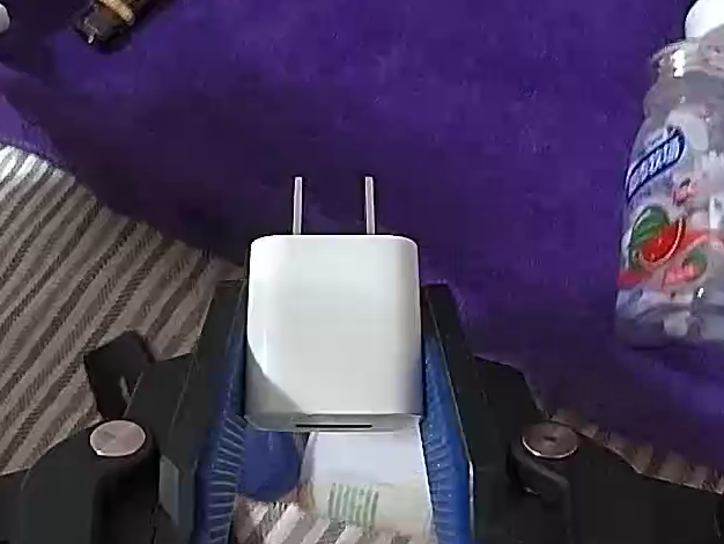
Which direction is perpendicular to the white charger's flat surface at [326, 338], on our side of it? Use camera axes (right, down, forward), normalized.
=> [-0.05, -0.22, -0.97]
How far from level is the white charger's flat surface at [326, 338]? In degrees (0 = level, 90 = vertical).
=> 12 degrees
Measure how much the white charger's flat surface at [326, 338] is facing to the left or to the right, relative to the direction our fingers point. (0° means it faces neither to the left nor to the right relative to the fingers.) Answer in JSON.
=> {"direction": "left", "degrees": 7}
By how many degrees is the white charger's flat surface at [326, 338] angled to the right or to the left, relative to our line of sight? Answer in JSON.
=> {"direction": "left", "degrees": 6}
